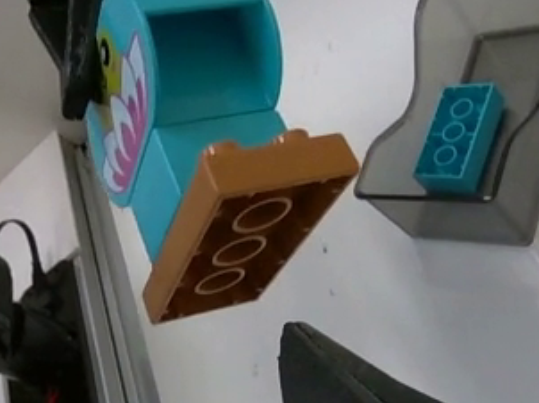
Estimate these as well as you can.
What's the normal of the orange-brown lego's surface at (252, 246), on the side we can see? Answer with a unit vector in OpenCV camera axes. [0.39, 0.81, -0.44]
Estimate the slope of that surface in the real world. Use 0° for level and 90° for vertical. 74°
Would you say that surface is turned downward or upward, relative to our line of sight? downward
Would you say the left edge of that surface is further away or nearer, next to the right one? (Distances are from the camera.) nearer
